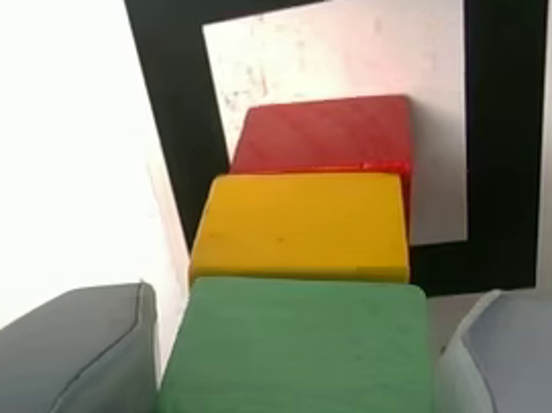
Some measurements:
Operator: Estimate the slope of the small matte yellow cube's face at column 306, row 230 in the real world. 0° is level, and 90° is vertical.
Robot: 88°
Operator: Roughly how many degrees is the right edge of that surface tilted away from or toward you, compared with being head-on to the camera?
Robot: toward me by 3°
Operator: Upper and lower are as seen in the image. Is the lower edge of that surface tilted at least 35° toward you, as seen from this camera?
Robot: yes
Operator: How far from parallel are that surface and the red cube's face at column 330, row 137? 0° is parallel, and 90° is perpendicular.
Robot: 1°
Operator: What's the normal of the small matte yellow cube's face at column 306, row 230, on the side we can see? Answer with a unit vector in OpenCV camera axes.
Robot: x=-0.05, y=-0.87, z=-0.49
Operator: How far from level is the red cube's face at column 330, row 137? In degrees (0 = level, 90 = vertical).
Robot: 89°
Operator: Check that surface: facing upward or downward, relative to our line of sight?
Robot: upward
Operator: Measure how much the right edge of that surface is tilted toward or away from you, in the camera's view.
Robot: toward me by 5°
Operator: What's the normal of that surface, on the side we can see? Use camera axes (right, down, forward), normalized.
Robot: x=-0.07, y=-0.88, z=-0.48
